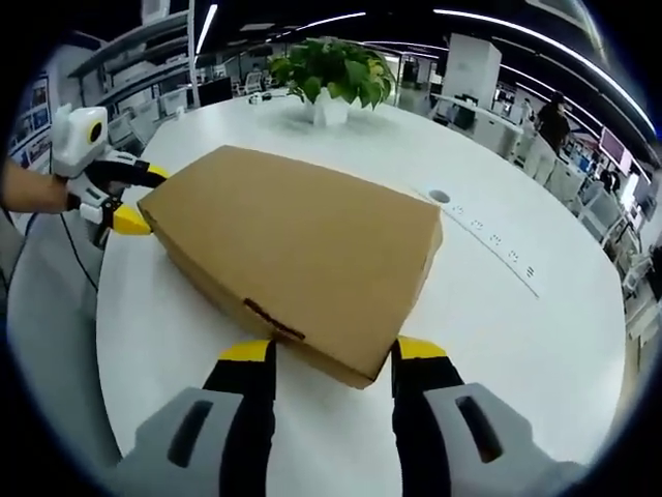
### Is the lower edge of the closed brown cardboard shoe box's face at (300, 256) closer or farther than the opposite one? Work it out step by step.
Normal (right, down, forward): [0.01, -0.65, -0.76]
Result: closer

